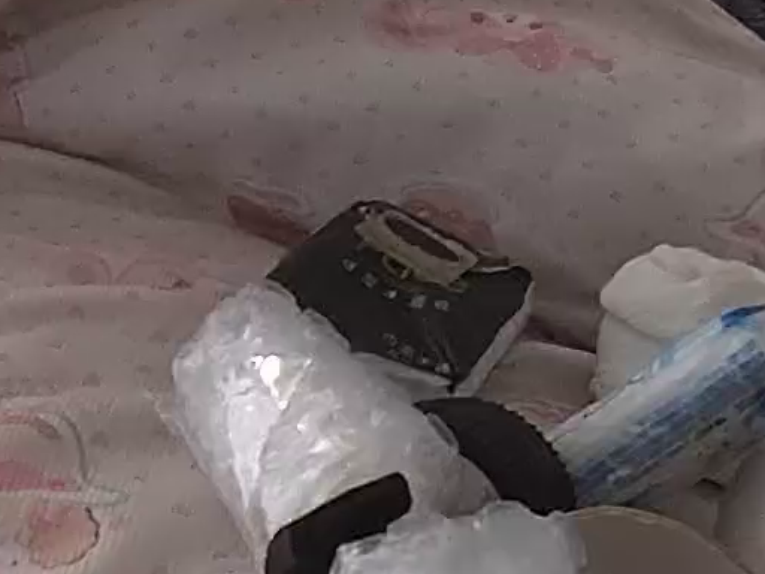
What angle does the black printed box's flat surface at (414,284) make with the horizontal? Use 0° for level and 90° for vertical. 10 degrees.
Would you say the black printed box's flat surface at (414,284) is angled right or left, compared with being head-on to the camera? Right.
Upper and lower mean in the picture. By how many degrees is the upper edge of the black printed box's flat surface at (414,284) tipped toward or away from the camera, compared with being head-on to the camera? 53 degrees away.
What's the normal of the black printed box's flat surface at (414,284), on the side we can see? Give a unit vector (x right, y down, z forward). x=0.23, y=-0.77, z=-0.60
